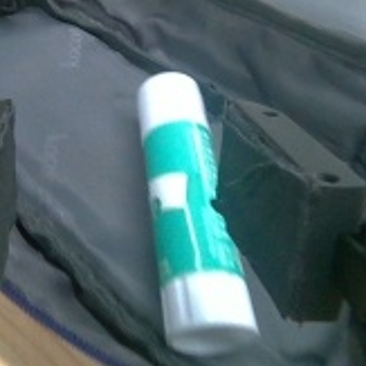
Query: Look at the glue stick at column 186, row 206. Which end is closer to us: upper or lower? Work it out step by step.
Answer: Ends: lower column 210, row 355; upper column 165, row 73
Axis, upper to lower (right, down, forward): x=0.12, y=0.80, z=-0.58
Result: lower
